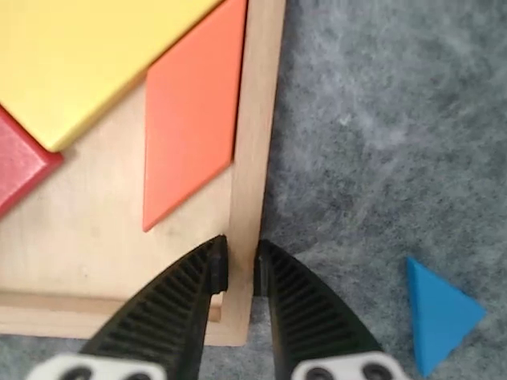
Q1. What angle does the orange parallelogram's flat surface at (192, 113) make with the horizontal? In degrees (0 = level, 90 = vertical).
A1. 2 degrees

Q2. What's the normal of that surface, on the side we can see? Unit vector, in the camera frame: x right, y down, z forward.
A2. [-0.01, 0.26, -0.97]

